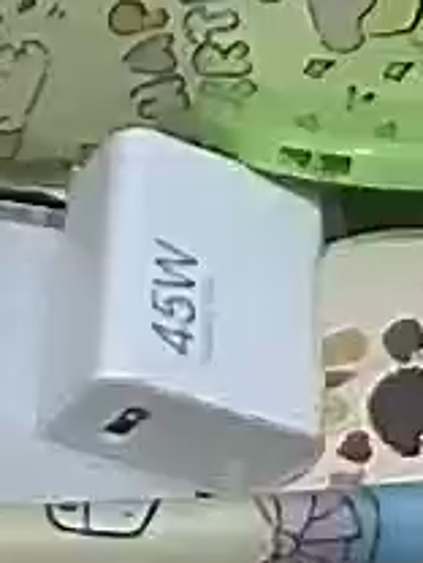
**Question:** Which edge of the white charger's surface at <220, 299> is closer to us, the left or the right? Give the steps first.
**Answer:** Normal (right, down, forward): (0.51, -0.48, -0.71)
Result: left

